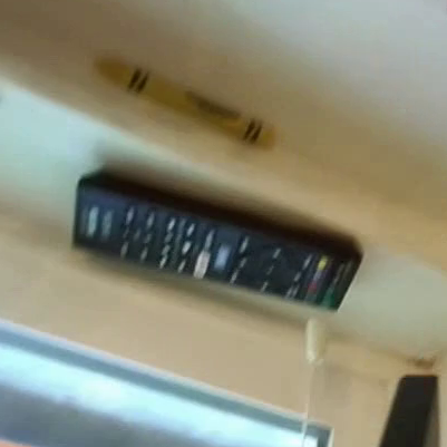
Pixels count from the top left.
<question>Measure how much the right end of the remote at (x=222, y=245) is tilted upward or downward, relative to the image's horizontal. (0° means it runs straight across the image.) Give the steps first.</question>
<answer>Ends: right (x=356, y=282); left (x=72, y=204)
Result: 15° downward</answer>
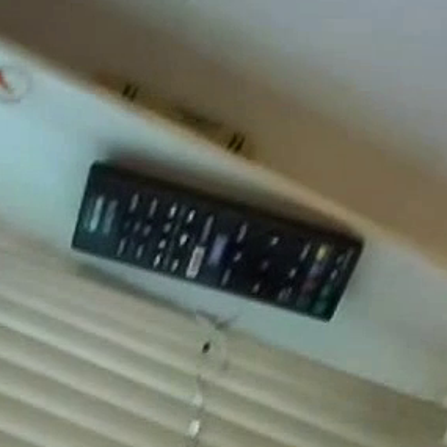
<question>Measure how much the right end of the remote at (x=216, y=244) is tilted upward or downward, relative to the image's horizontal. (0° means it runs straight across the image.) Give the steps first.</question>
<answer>Ends: right (x=351, y=282); left (x=81, y=207)
Result: 16° downward</answer>
